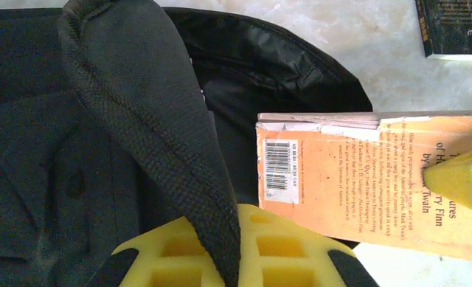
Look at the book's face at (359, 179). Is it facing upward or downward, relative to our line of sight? down
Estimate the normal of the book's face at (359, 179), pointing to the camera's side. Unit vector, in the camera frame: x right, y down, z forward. (-0.42, 0.22, -0.88)
